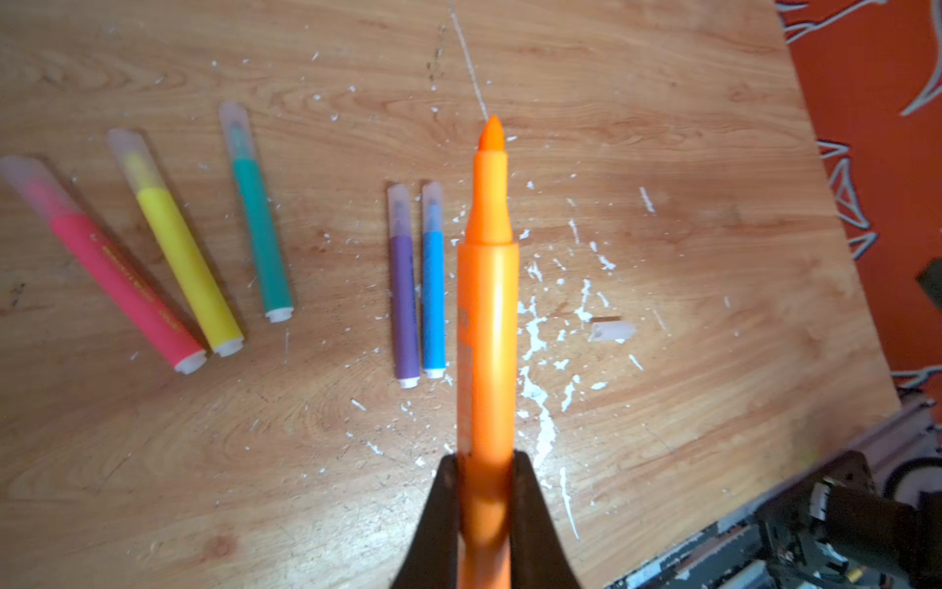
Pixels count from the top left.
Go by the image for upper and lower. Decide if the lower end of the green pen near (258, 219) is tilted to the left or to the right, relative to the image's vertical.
to the right
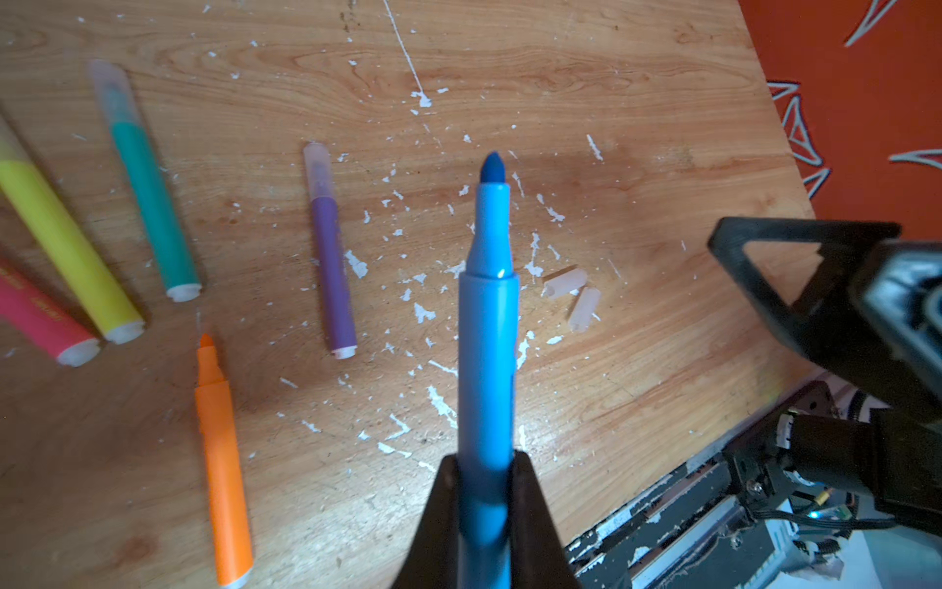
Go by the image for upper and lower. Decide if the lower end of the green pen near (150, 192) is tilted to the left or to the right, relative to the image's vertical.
to the right
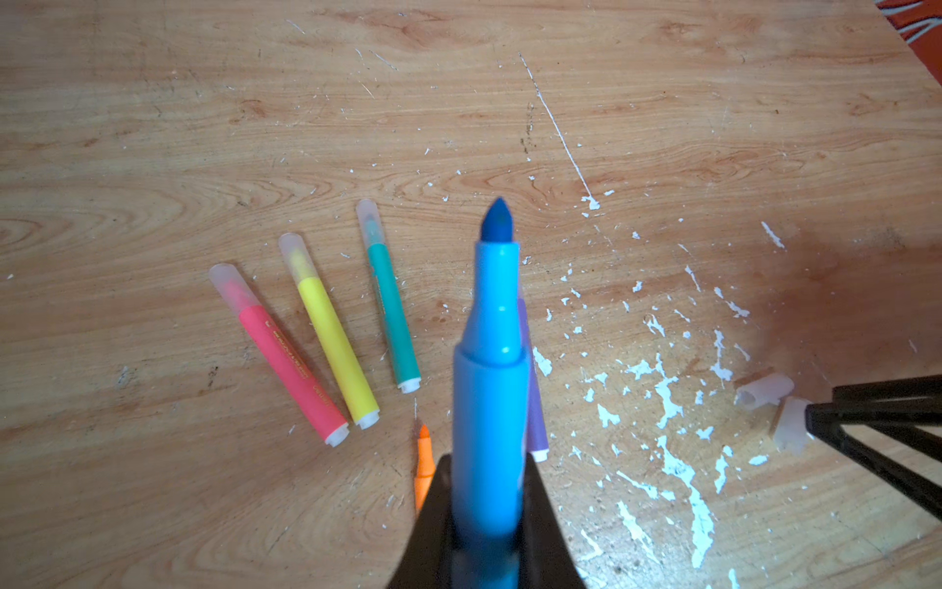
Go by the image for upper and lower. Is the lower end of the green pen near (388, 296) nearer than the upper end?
yep
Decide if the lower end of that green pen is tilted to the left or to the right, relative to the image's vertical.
to the right
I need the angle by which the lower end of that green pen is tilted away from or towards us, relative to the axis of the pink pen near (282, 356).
0 degrees
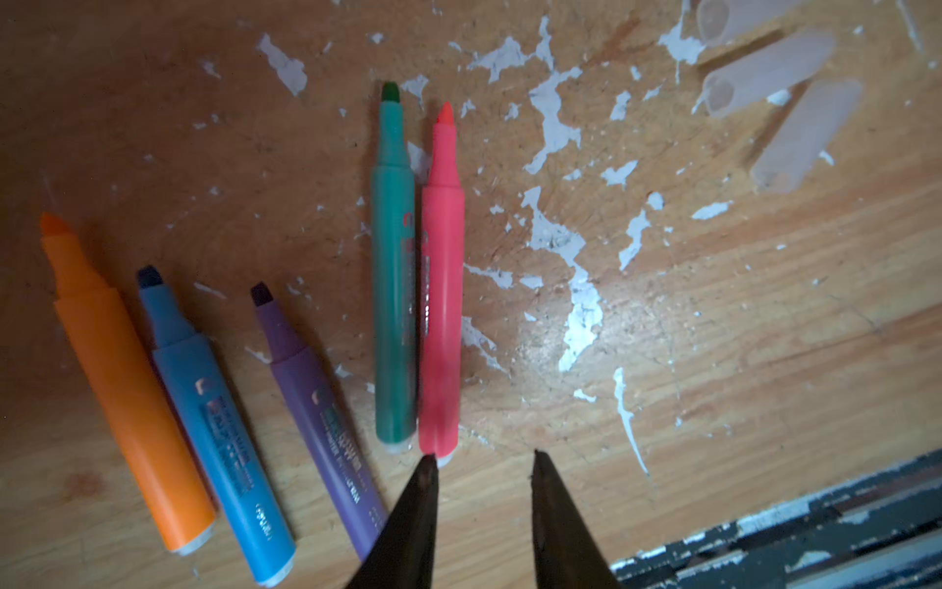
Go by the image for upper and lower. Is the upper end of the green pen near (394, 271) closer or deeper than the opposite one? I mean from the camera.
closer
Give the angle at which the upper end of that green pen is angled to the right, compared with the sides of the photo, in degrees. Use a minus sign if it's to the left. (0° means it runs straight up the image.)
-1
